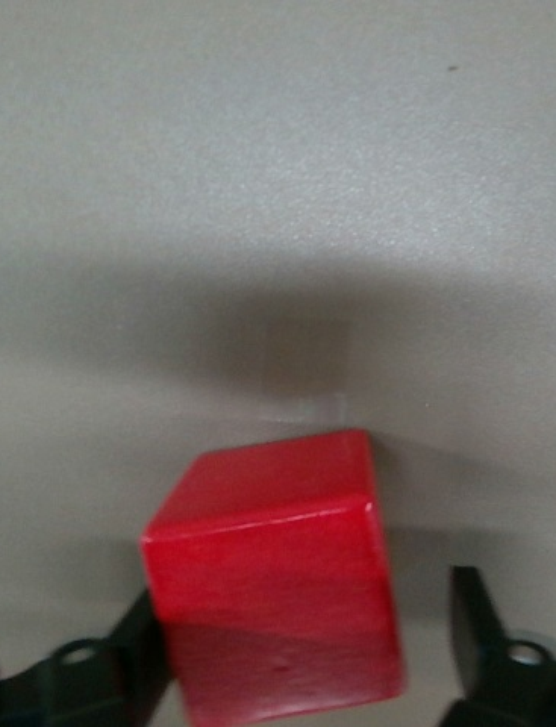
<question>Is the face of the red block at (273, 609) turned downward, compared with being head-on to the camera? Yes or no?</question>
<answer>Yes</answer>
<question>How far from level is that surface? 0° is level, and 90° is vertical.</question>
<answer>0 deg</answer>
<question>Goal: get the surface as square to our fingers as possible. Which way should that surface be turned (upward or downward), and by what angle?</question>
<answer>Turn it up by 6 deg</answer>
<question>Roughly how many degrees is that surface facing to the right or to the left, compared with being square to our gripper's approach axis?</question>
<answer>Right by 1 deg</answer>
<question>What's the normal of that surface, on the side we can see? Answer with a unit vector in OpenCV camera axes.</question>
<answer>(-0.11, 0.18, -0.98)</answer>
